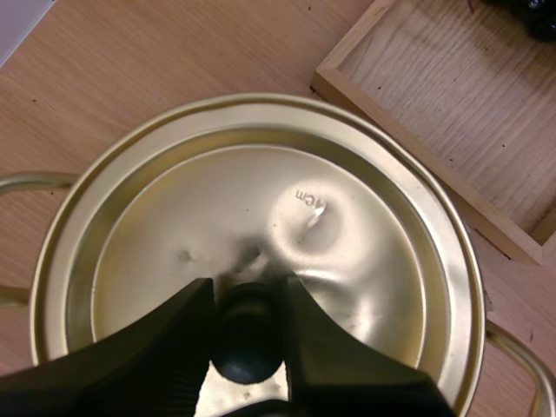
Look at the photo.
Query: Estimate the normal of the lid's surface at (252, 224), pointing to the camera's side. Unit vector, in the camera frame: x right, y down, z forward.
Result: [-0.01, 0.02, -1.00]
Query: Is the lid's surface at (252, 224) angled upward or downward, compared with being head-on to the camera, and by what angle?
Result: 4 degrees down
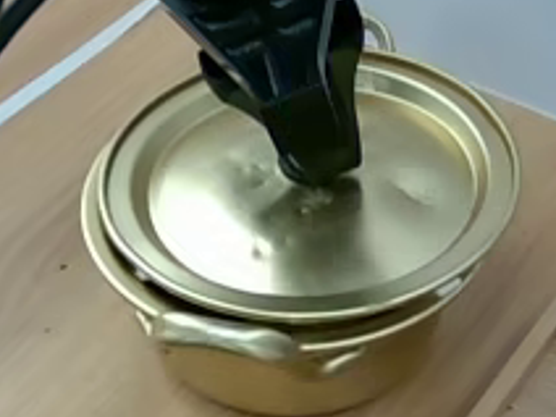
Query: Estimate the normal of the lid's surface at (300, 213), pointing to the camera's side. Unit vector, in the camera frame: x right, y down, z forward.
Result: [-0.03, -0.77, -0.63]
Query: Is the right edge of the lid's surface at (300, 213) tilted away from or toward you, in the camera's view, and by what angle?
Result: 1 degree toward
